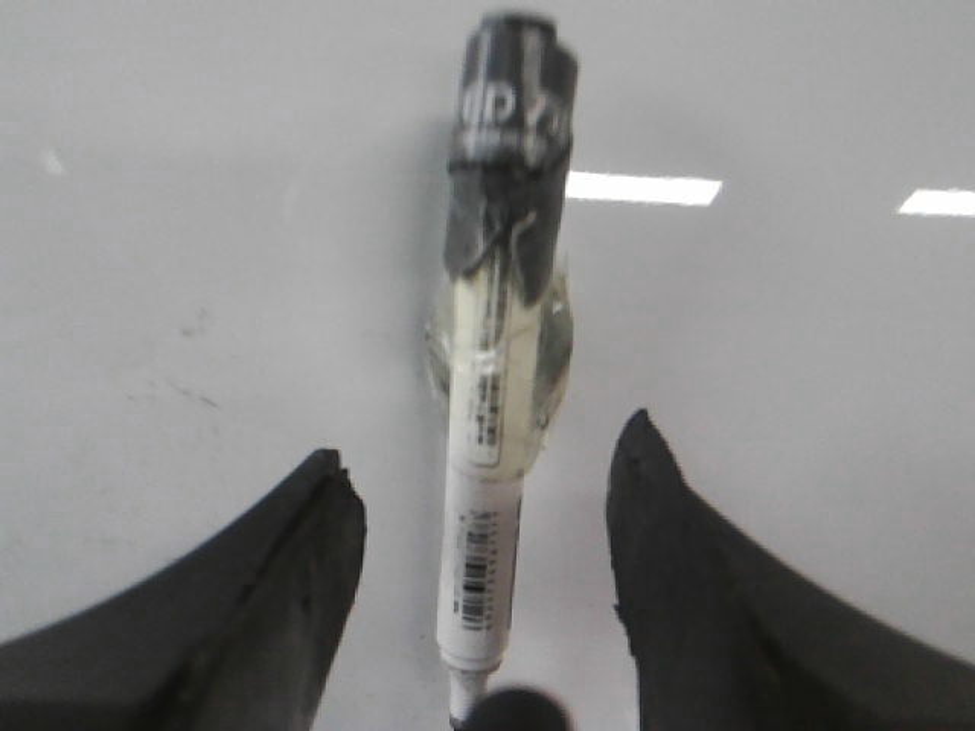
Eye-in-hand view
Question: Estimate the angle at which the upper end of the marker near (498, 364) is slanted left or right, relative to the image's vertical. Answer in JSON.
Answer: {"direction": "right", "degrees": 5}

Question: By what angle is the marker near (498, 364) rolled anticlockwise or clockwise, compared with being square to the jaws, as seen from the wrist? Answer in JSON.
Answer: {"direction": "clockwise", "degrees": 2}

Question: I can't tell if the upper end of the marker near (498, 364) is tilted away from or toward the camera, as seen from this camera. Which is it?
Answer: Toward.

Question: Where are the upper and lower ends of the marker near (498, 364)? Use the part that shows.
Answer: (525, 14) and (469, 728)

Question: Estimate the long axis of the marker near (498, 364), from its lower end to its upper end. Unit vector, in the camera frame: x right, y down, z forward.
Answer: [0.07, -0.95, -0.30]

